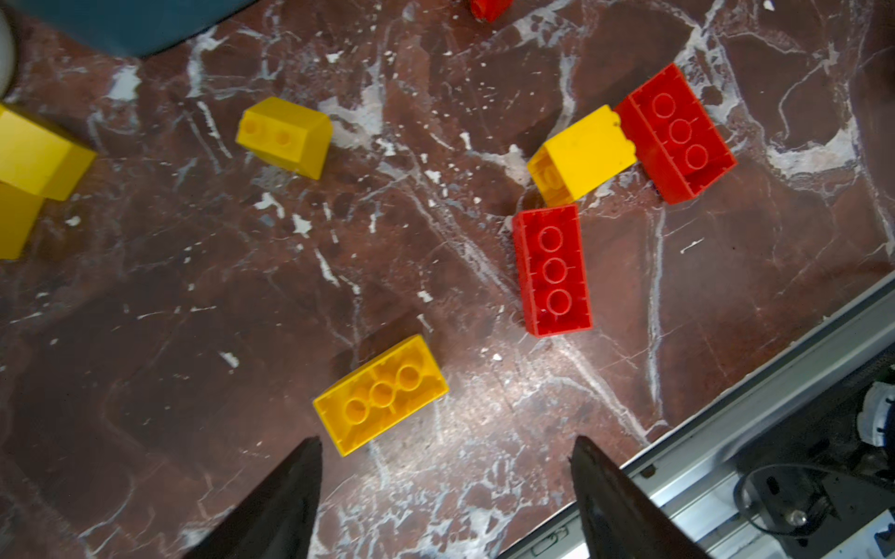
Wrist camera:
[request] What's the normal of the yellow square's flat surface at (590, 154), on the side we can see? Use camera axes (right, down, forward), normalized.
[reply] x=0.06, y=0.01, z=-1.00
